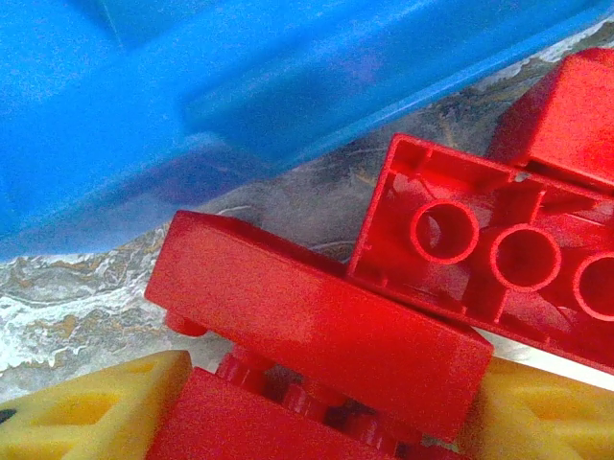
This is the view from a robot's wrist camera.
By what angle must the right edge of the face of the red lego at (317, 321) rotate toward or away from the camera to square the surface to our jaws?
Turn it away from the camera by 7 deg
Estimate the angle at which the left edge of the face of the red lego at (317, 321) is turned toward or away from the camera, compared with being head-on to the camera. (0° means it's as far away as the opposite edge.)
Away by 7 deg
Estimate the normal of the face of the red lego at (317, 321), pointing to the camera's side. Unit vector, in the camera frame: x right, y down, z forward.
x=-0.14, y=-0.03, z=-0.99
